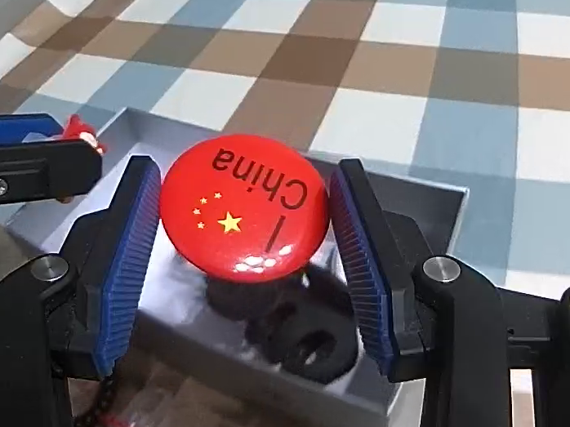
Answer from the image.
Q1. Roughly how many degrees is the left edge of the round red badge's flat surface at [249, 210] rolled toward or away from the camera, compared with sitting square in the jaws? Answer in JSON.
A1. {"direction": "toward", "degrees": 4}

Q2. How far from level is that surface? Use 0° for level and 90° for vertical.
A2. 19 deg

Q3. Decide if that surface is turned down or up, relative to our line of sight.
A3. up

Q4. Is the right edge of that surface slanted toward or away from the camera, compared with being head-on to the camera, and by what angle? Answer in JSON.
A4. {"direction": "away", "degrees": 5}

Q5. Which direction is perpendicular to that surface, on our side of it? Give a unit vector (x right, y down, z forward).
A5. [0.13, -0.44, -0.89]

